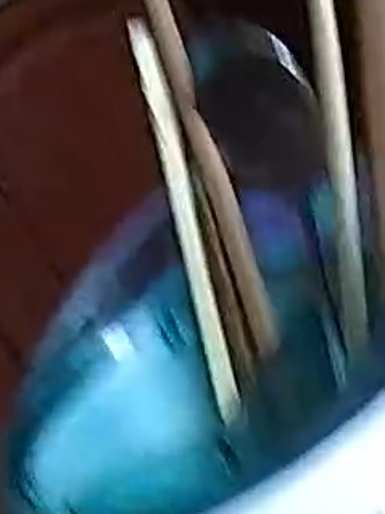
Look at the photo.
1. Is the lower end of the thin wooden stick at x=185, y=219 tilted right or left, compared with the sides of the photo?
Right.
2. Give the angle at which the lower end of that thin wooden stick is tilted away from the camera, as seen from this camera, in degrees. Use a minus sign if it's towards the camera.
-3
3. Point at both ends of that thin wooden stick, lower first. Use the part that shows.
x=233, y=422 and x=139, y=17
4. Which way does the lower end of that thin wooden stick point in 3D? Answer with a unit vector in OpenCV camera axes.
x=0.23, y=0.97, z=-0.02
